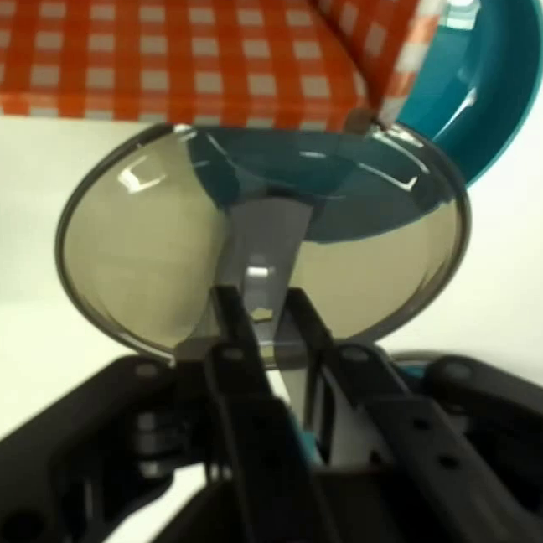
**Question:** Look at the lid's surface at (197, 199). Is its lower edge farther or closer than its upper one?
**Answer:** farther

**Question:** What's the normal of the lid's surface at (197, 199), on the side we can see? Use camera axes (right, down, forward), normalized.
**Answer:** x=0.14, y=0.65, z=-0.75

